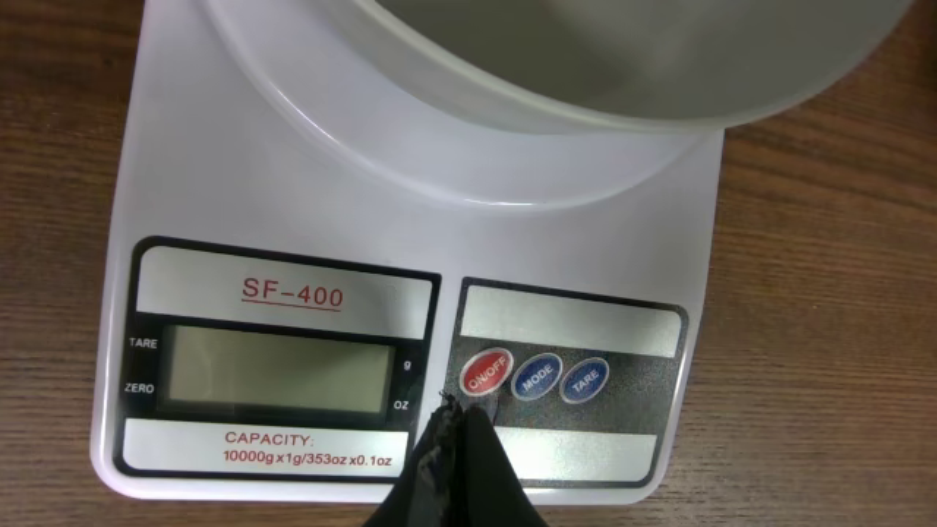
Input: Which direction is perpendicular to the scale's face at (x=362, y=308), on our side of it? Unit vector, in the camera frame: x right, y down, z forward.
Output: (0.23, 0.10, -0.97)
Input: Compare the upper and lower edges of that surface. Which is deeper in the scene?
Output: Lower
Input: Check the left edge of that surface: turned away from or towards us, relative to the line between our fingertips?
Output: Towards
